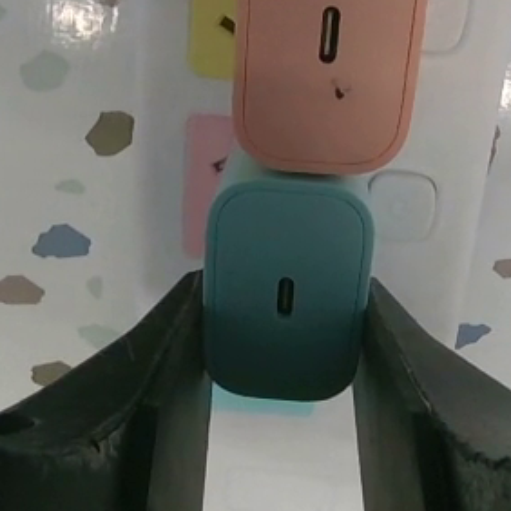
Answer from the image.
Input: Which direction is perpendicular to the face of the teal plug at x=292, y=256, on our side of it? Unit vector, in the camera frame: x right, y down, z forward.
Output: x=-0.10, y=0.49, z=-0.87
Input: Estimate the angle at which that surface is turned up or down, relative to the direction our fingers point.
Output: up by 25 degrees
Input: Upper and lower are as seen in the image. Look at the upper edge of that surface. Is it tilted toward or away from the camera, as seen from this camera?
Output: toward
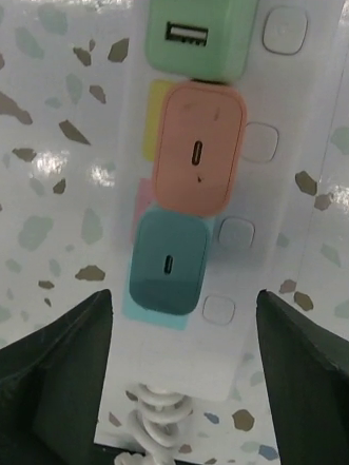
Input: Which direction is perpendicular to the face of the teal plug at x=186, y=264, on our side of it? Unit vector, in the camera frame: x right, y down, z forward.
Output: x=-0.15, y=0.31, z=-0.94
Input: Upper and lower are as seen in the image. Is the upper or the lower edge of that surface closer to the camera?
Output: upper
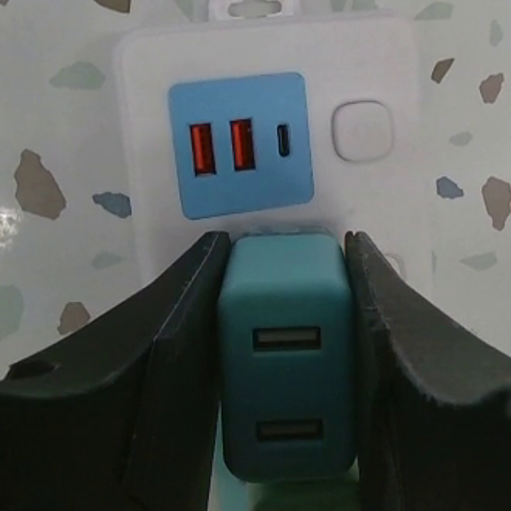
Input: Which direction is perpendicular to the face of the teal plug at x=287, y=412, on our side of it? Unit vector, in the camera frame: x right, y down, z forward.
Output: x=0.02, y=0.35, z=-0.94
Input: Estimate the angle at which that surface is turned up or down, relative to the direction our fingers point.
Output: up by 38 degrees
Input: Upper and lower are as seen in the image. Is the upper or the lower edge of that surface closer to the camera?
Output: upper
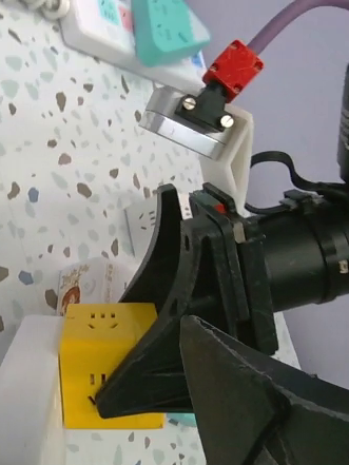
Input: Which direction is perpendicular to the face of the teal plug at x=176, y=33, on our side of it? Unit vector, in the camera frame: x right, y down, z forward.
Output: x=0.67, y=-0.33, z=-0.66
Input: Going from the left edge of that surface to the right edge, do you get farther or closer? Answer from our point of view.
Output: farther
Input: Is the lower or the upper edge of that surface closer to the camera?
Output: lower
